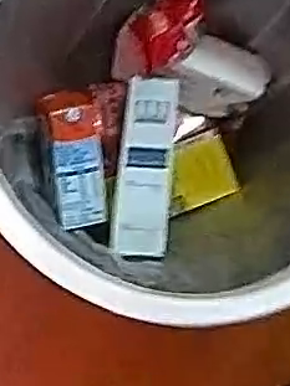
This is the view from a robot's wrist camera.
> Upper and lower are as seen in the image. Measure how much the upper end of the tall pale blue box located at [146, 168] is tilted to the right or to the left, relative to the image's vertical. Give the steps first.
Ends: upper [156, 75]; lower [135, 260]
Result: Right by 6°.
